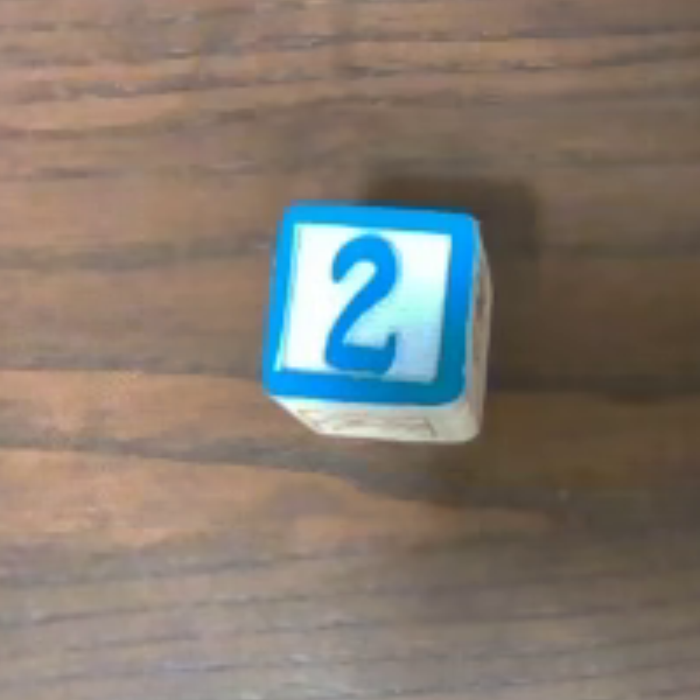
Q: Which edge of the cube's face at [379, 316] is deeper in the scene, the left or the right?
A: the left edge
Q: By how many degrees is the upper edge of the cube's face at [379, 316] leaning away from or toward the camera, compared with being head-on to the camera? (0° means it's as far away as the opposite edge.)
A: 16 degrees away from the camera
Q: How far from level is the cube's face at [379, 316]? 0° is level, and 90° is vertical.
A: 1 degree
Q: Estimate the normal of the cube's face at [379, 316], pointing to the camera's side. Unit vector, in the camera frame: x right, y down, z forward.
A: [-0.20, -0.24, -0.95]
